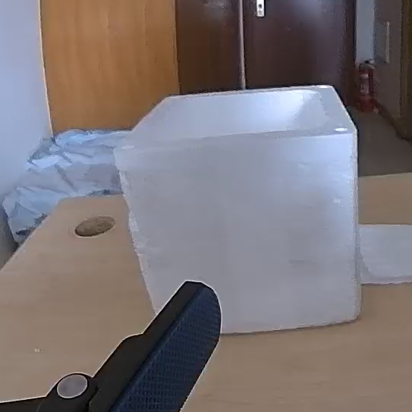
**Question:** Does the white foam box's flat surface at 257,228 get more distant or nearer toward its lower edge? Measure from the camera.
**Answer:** more distant

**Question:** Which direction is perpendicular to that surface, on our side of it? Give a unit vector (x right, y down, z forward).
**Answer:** [-0.14, 0.42, -0.90]

